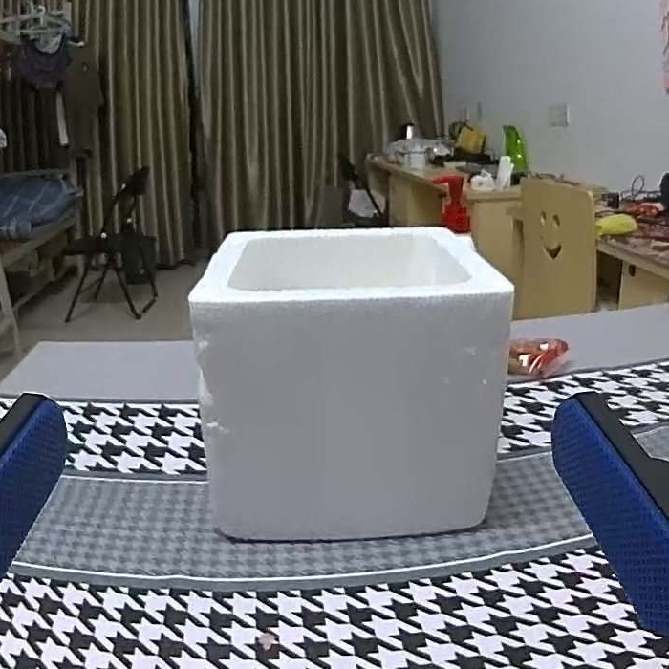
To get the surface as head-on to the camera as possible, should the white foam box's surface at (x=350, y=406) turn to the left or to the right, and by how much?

turn it 4 degrees left

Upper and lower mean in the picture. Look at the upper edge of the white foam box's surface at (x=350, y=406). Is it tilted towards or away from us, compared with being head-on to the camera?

towards

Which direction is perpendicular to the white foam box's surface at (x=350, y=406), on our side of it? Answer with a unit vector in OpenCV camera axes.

x=0.04, y=0.36, z=-0.93

